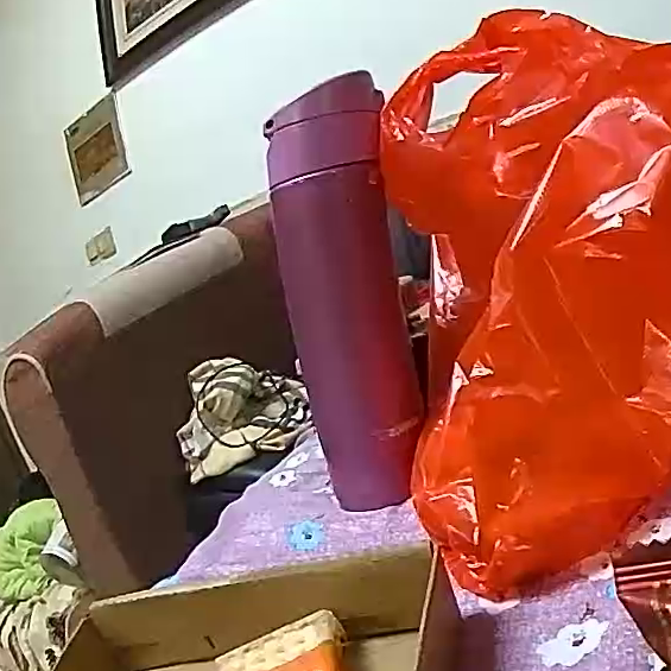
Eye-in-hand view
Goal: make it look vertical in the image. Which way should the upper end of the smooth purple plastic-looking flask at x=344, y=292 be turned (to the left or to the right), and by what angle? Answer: turn it 10 deg right
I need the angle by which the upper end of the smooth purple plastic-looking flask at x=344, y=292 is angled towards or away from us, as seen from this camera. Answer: 2 deg towards
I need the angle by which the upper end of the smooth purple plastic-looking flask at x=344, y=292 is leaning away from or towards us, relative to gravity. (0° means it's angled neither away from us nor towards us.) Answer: 7 deg away
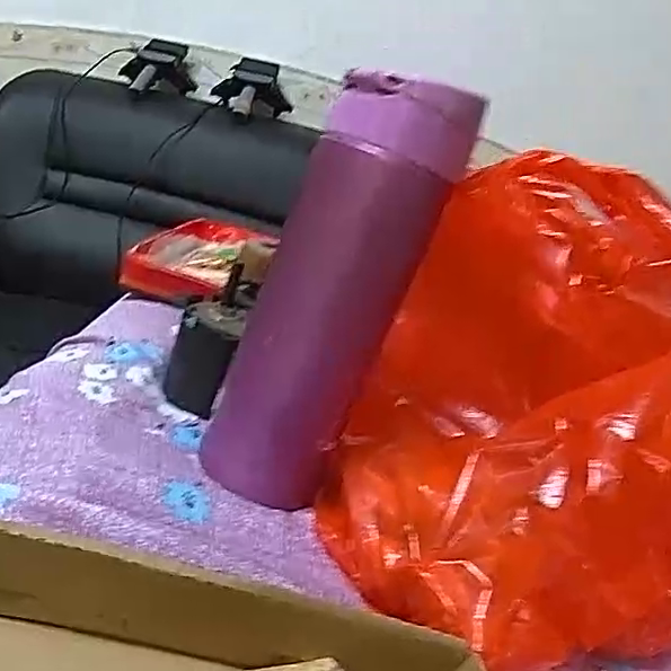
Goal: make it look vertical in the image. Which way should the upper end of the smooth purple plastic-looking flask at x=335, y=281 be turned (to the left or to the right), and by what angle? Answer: turn it 24 deg left
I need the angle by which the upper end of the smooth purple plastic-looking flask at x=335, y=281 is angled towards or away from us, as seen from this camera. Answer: 6 deg towards
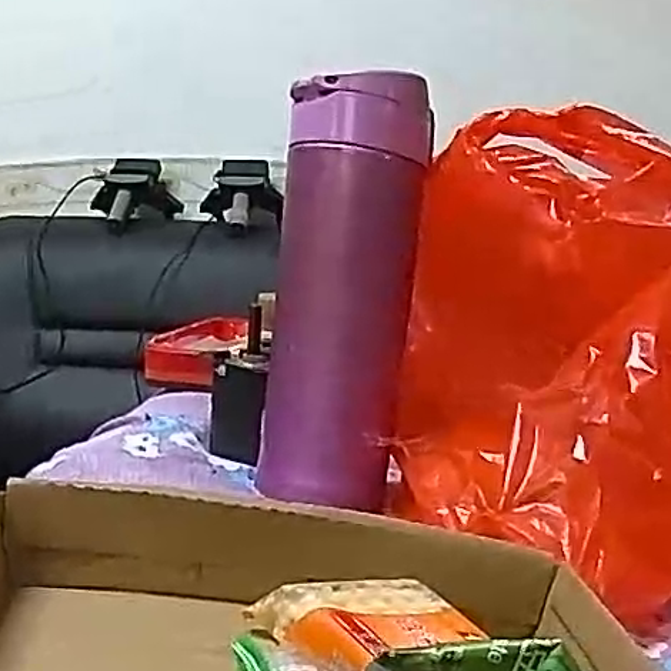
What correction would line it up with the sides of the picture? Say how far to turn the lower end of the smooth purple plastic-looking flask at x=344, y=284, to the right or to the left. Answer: turn it 5 deg right
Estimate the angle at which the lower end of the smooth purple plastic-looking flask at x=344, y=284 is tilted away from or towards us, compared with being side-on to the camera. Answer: 5 deg towards
